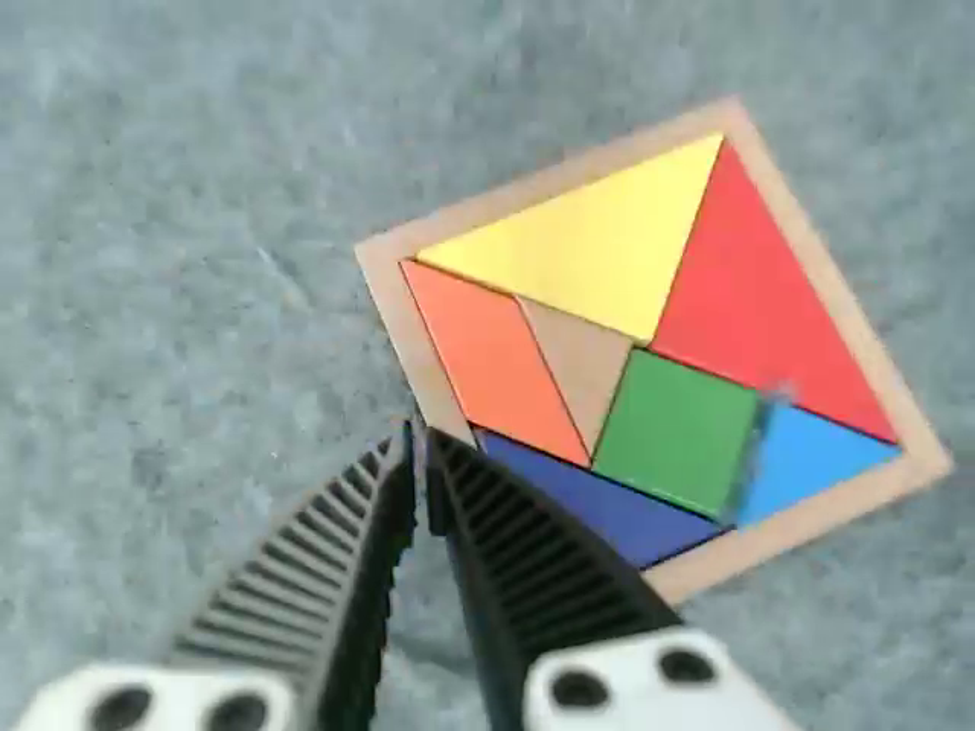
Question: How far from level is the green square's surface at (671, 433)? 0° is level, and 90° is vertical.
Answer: 1 deg.

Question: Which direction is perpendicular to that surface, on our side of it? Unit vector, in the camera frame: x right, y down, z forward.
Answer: [-0.02, -0.23, -0.97]

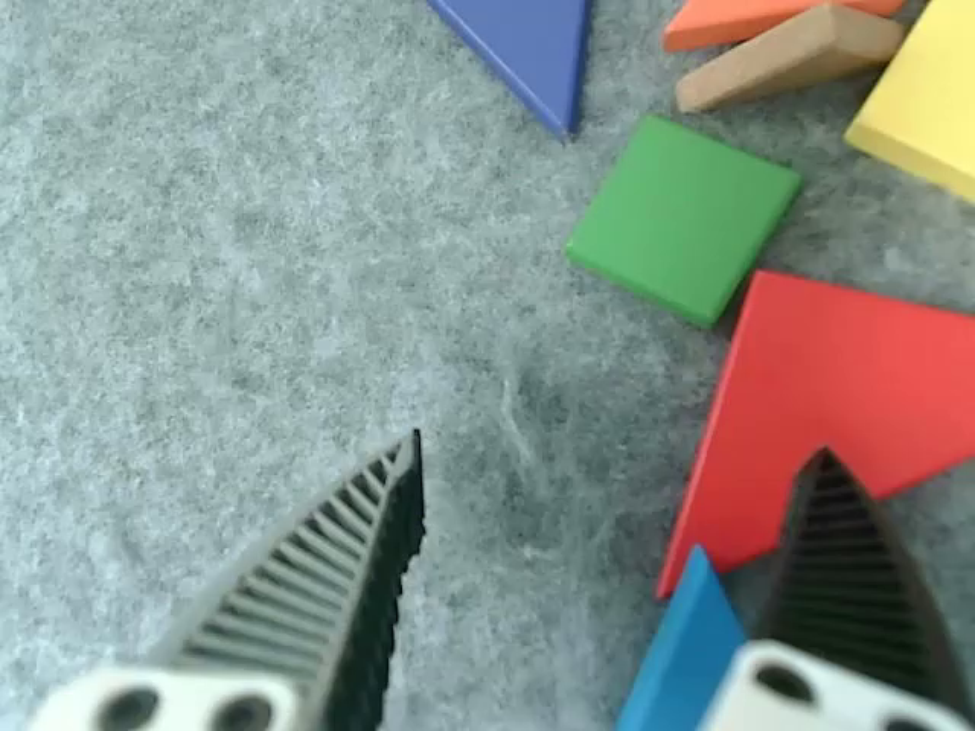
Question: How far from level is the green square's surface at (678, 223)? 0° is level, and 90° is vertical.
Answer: 0 deg.

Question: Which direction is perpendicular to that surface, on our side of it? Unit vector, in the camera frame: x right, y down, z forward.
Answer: [-0.24, -0.18, -0.95]

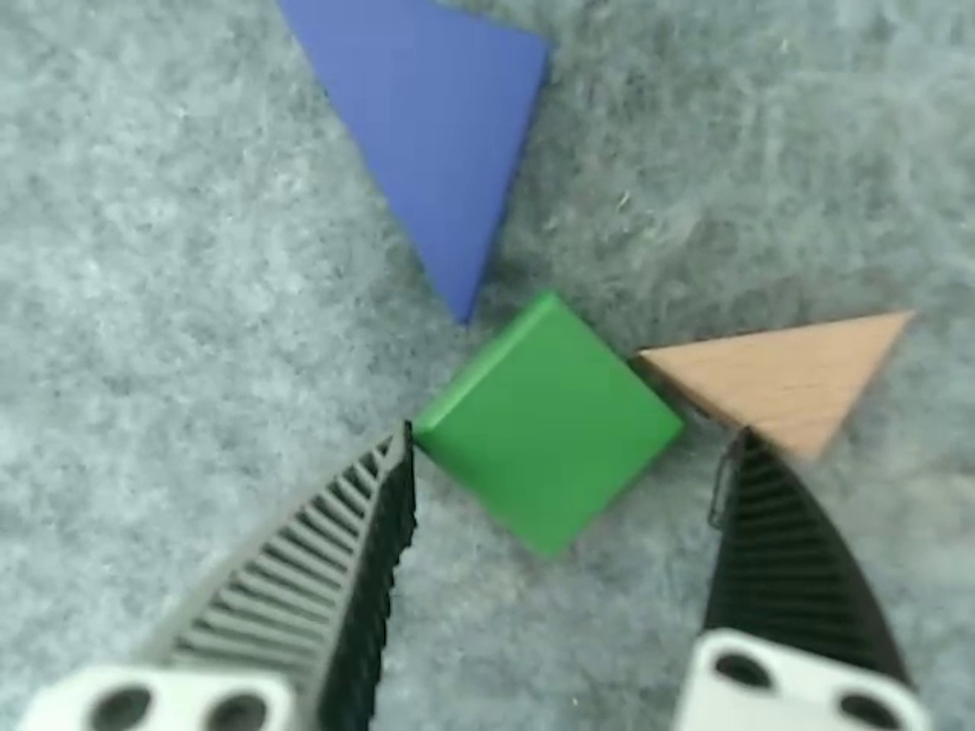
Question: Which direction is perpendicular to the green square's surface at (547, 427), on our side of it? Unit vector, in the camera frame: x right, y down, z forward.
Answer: [0.05, 0.21, -0.98]

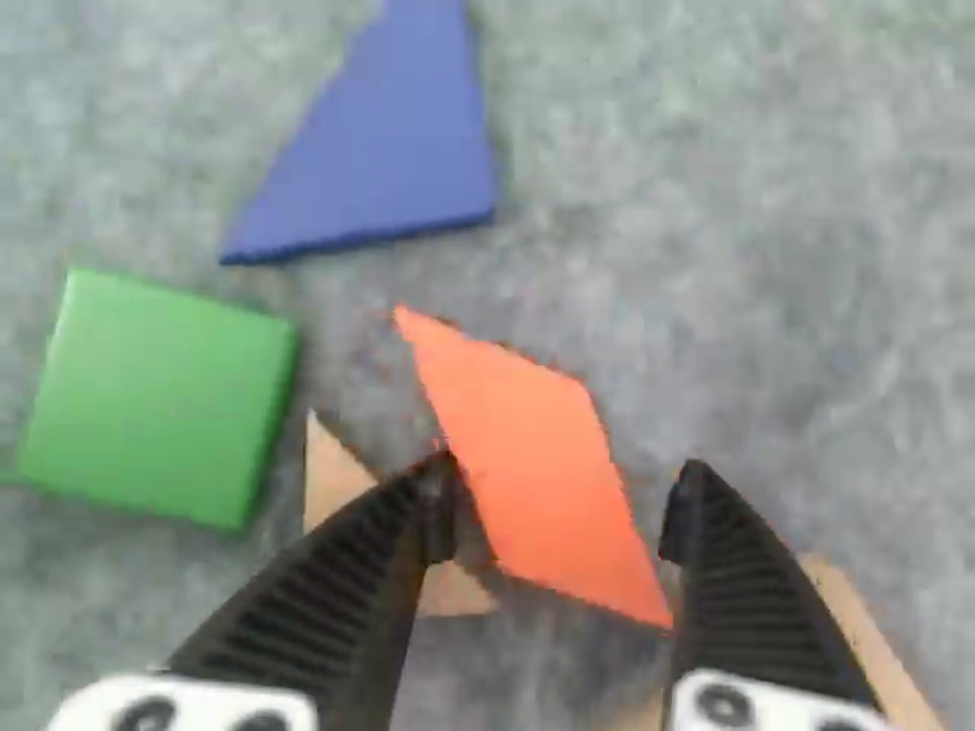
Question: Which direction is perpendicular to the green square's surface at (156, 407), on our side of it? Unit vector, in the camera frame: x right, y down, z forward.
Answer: [0.16, 0.07, -0.99]

